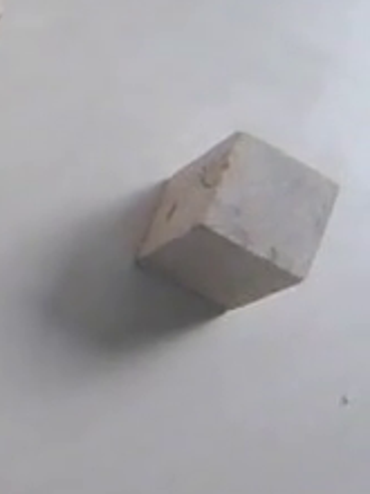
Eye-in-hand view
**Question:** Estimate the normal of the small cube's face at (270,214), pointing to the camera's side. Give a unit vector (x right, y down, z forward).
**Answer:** x=0.52, y=-0.31, z=-0.80

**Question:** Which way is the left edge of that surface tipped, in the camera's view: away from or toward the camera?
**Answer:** toward the camera

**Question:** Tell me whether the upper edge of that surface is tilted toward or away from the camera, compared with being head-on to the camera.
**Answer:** away from the camera

